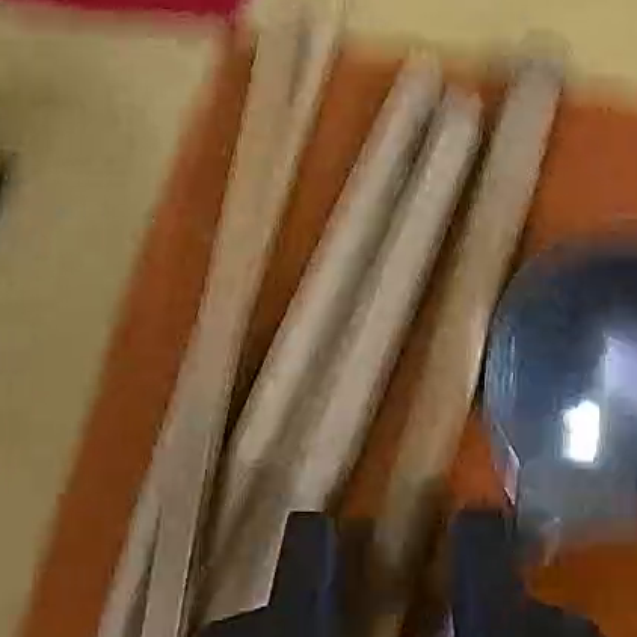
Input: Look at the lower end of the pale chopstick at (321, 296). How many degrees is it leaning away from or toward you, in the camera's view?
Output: toward me by 15 deg
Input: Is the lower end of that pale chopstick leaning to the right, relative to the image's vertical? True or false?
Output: false
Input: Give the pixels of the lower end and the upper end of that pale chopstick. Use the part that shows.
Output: (212, 534) and (434, 60)
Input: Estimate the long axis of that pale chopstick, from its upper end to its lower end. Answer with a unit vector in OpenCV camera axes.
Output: [-0.41, 0.88, -0.22]
